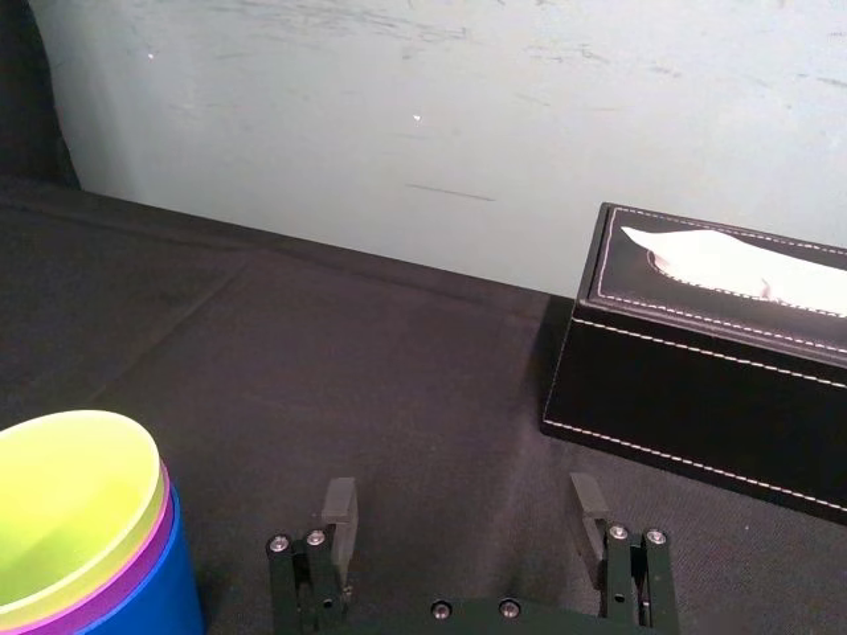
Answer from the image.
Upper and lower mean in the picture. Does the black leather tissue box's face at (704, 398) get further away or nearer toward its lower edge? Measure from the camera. further away
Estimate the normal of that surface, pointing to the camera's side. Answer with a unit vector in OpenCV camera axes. (-0.36, 0.56, -0.75)
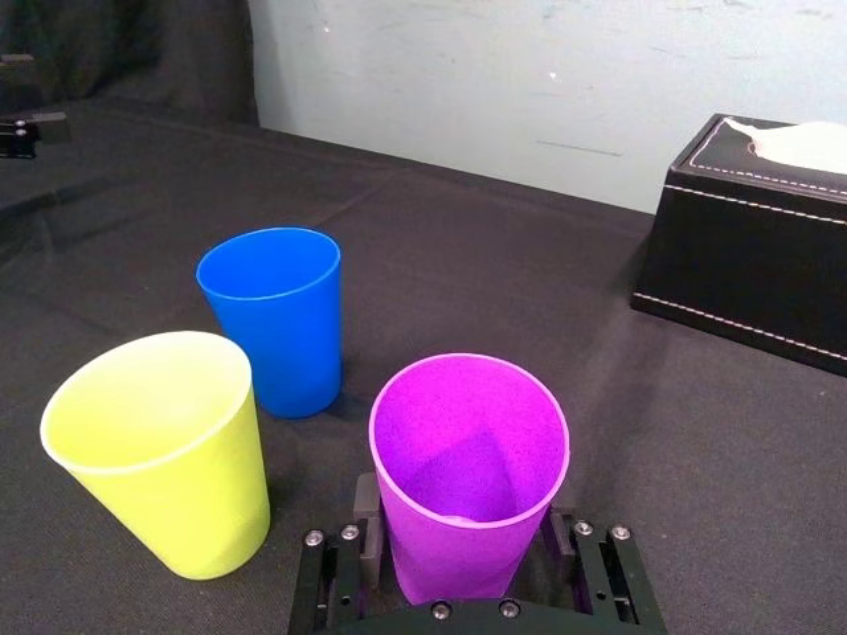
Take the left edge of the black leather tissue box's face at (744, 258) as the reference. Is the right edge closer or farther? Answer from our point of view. closer
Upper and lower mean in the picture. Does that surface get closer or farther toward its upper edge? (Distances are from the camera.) closer
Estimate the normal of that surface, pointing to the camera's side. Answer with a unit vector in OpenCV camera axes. (-0.58, 0.51, -0.64)
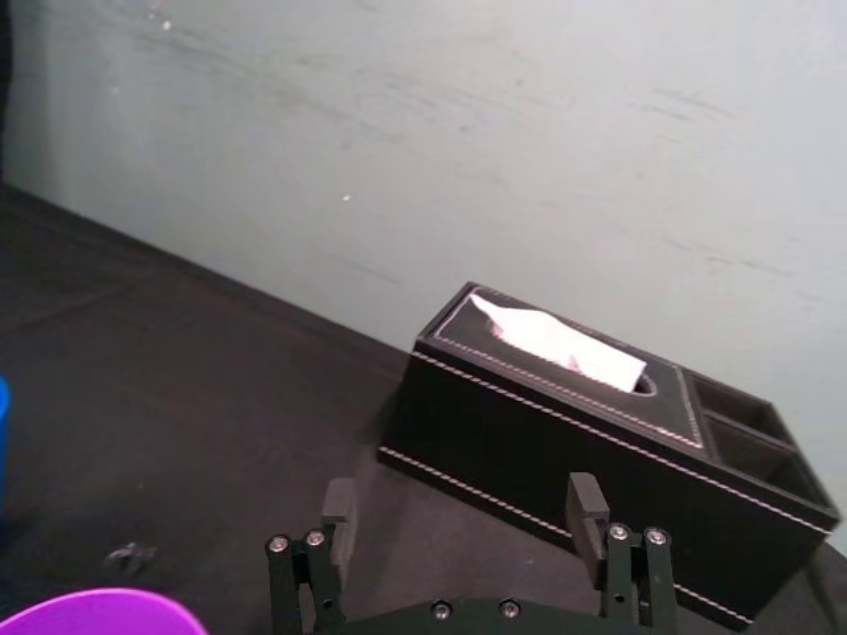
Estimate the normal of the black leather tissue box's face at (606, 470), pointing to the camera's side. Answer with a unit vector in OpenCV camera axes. (-0.33, 0.33, -0.89)
